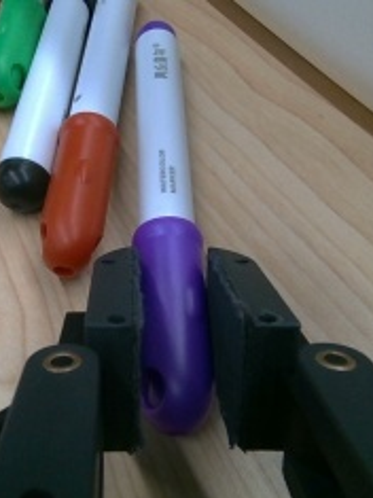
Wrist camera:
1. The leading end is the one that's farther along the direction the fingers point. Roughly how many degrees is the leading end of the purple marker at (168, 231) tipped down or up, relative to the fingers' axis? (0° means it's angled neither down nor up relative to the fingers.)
42° up
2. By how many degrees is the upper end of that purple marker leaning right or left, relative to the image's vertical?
4° left
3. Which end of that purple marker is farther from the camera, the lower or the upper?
upper
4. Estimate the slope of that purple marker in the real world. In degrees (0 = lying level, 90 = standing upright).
2°
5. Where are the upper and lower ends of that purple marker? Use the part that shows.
(154, 21) and (182, 433)
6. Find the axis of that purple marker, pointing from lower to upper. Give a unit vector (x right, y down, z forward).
x=-0.08, y=-0.86, z=0.51
